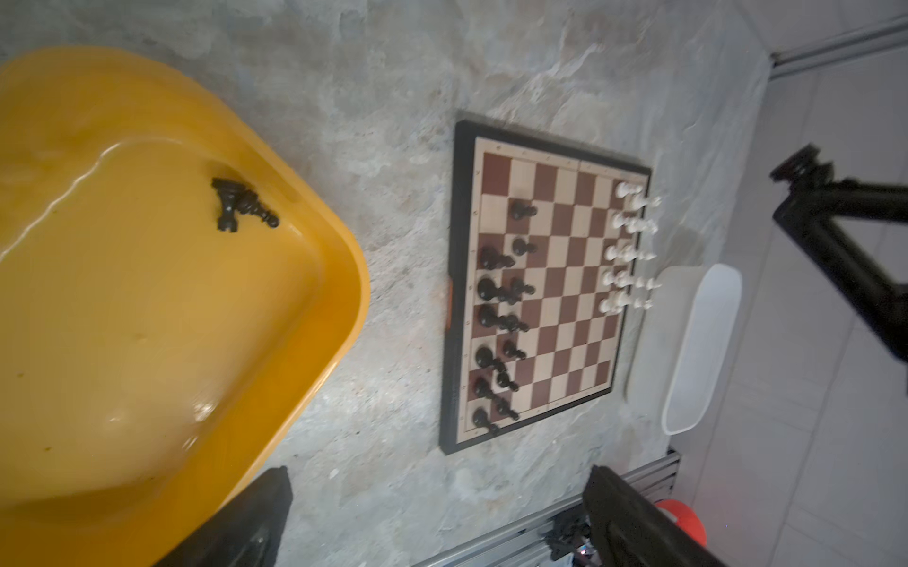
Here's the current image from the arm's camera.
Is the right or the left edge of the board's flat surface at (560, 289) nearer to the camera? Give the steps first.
Normal (right, down, forward): x=0.55, y=0.17, z=-0.82
Result: left
